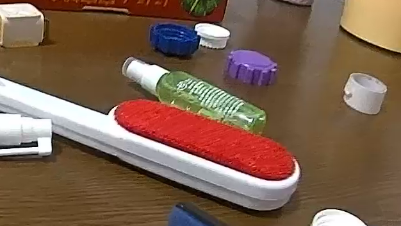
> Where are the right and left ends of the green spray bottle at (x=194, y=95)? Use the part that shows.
(x=265, y=126) and (x=122, y=66)
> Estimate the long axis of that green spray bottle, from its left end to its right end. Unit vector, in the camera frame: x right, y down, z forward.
[0.82, 0.35, -0.46]
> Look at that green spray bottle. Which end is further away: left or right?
the left end
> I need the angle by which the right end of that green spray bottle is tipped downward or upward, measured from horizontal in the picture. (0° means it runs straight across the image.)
23° downward
